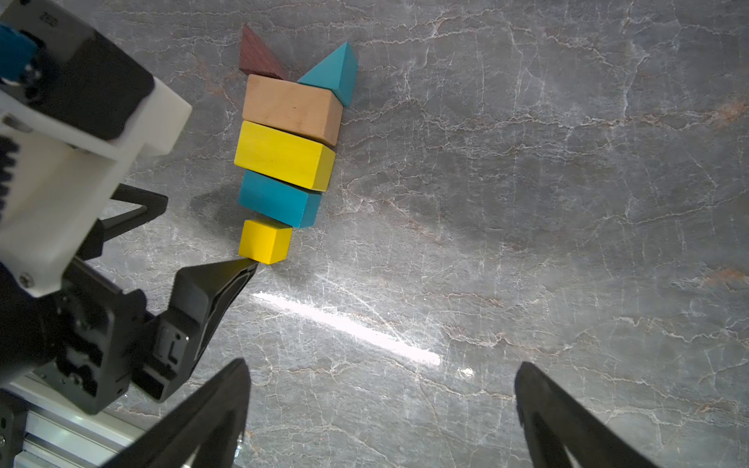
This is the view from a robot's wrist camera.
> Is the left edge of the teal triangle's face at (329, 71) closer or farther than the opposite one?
Farther.
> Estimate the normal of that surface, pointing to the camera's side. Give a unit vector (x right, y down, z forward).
x=-0.14, y=0.12, z=-0.98
